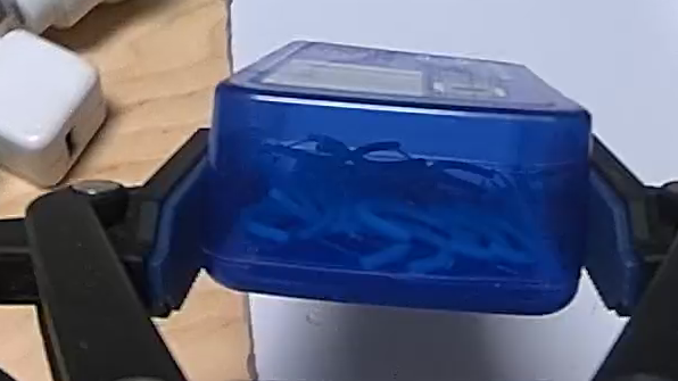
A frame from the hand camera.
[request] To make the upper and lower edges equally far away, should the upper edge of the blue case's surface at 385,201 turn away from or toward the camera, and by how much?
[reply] Turn it 8 deg away from the camera
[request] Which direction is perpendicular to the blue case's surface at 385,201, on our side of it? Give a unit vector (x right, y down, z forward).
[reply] (-0.10, 0.13, -0.99)
